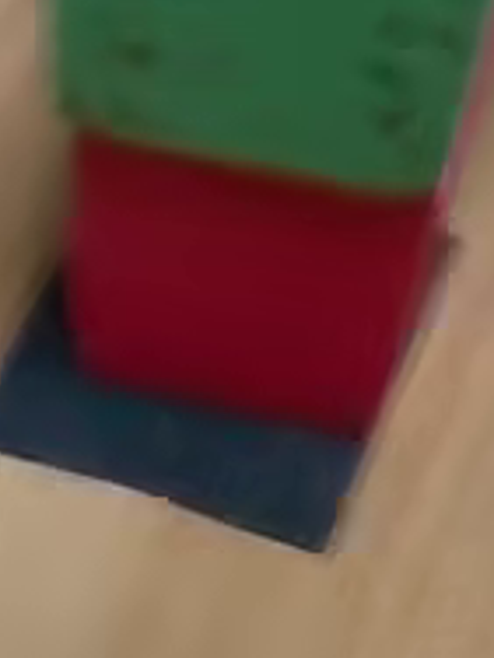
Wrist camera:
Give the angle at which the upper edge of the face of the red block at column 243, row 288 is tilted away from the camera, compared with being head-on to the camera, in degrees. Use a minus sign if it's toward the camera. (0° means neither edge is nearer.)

-42

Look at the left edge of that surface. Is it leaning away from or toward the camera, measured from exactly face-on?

away

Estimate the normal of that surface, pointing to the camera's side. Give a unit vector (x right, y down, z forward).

x=-0.24, y=0.67, z=-0.70

